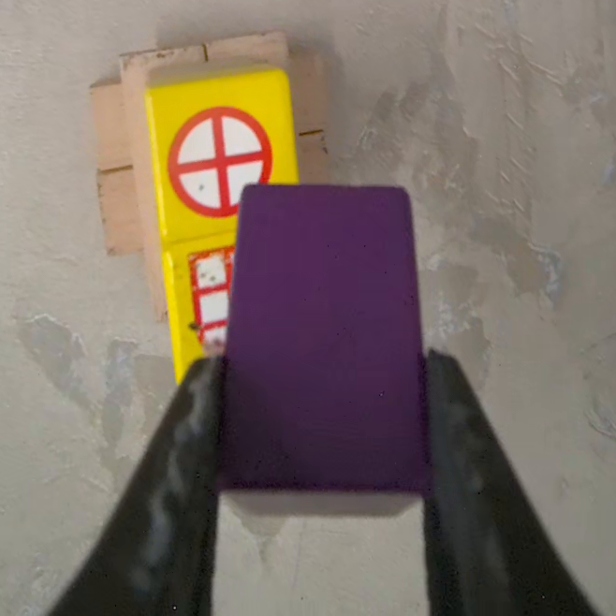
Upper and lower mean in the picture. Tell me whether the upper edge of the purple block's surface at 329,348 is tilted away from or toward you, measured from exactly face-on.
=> Away from me
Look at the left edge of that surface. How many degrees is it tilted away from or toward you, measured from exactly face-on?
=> 4 degrees toward me
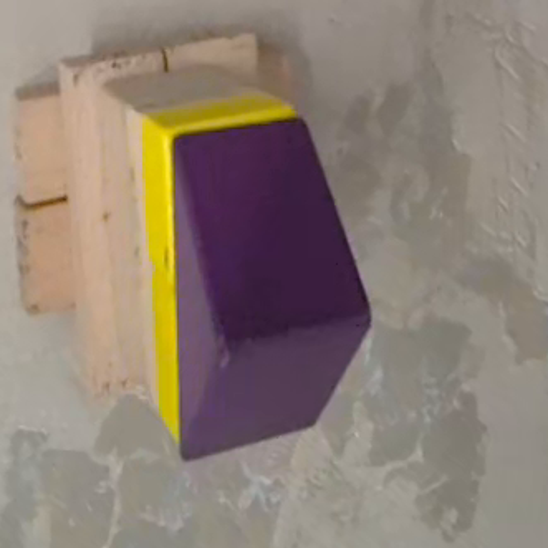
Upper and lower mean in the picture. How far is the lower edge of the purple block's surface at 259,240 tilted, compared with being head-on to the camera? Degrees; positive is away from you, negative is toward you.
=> -28
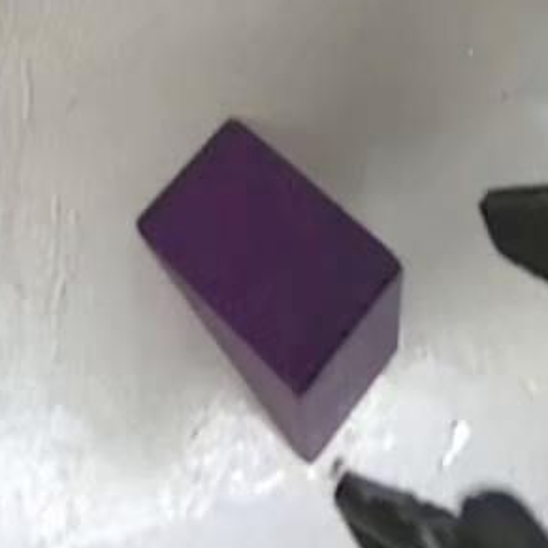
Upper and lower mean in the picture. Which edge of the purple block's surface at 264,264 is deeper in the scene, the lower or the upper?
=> The upper edge
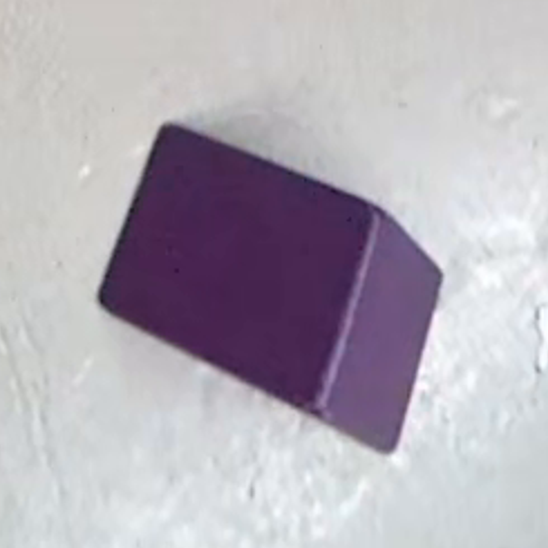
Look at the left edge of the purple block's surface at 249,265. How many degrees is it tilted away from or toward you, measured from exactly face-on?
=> 24 degrees away from me
